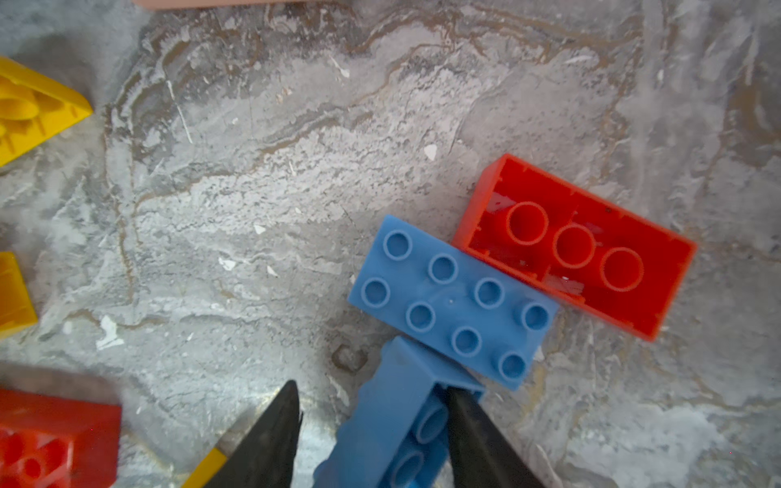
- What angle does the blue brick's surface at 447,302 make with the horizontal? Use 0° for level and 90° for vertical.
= 1°
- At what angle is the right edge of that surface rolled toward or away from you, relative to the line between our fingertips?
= 4° toward me
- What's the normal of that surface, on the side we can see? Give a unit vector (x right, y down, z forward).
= [0.00, 0.01, -1.00]
